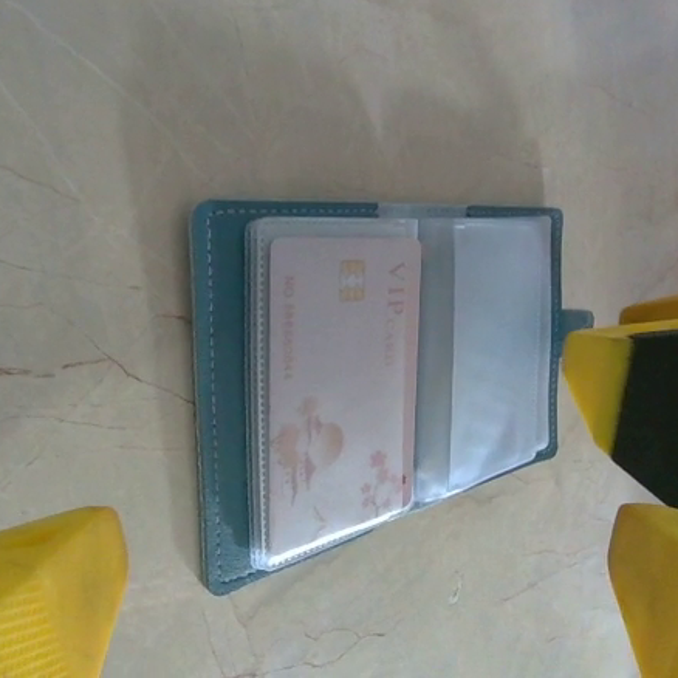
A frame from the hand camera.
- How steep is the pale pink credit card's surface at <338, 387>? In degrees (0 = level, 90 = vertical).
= 1 degree
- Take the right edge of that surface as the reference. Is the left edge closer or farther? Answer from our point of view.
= closer
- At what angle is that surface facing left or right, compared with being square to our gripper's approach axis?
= 42 degrees right
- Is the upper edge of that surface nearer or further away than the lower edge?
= nearer
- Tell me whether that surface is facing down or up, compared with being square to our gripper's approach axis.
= up
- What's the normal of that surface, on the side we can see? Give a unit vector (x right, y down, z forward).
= [0.62, 0.14, -0.77]
